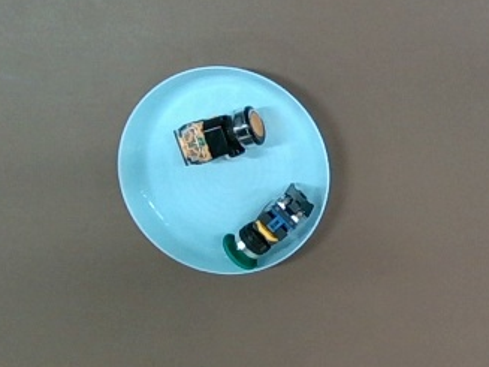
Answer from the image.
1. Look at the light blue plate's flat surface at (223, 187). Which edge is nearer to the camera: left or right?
Right.
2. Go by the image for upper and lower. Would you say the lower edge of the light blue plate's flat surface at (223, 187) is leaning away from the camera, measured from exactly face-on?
Yes.
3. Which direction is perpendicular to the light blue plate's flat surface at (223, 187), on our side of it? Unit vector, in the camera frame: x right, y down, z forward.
[-0.31, 0.21, -0.93]
